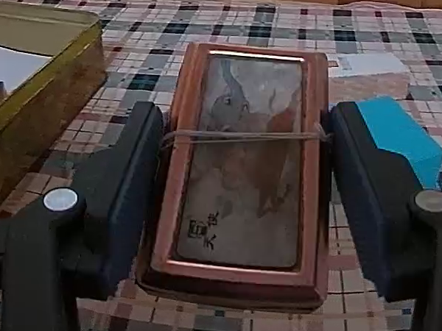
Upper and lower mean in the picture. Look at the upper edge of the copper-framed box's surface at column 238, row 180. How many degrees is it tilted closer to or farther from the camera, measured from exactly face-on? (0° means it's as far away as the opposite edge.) Farther from the camera by 25 degrees
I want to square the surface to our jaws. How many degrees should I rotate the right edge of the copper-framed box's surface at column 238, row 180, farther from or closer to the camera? Turn it closer to the camera by 1 degree
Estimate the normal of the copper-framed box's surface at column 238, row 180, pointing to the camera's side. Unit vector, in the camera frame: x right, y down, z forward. x=-0.01, y=-0.45, z=-0.89
